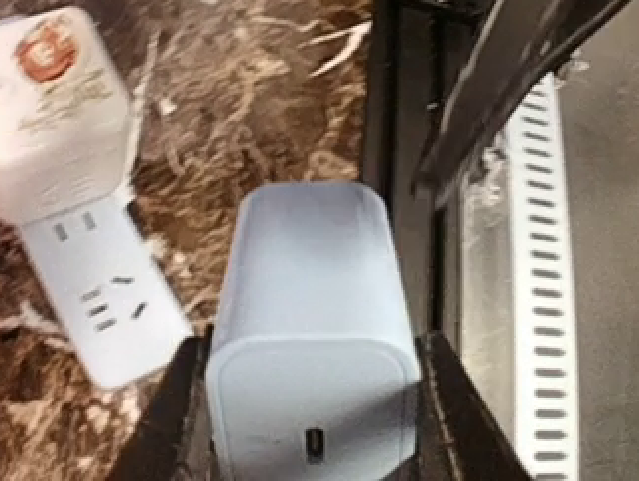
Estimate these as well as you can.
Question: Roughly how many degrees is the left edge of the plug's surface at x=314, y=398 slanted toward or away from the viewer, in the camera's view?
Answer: toward by 1 degree

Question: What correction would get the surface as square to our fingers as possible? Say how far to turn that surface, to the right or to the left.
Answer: turn it left by 1 degree

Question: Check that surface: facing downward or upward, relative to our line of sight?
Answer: down

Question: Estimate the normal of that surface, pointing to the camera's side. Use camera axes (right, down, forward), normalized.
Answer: [0.02, 0.48, -0.88]

